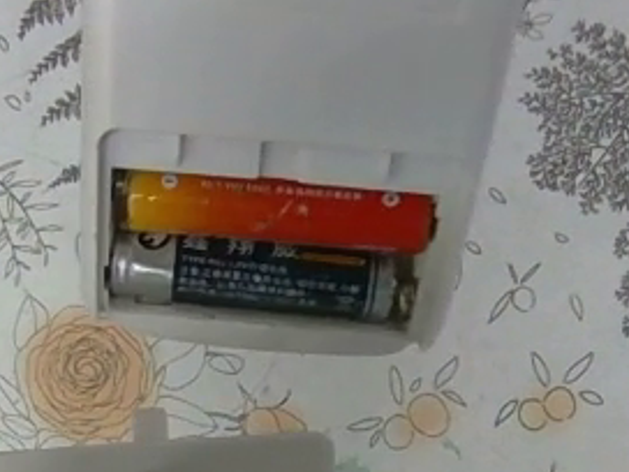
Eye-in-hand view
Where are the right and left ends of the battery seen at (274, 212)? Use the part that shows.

(433, 229) and (117, 196)

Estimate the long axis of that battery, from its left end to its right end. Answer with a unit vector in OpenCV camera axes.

[0.98, 0.12, 0.16]

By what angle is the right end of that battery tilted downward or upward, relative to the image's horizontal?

Down by 6 degrees

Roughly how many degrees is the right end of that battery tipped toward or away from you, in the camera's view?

Away by 7 degrees

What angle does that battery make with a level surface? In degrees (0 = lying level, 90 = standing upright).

6 degrees

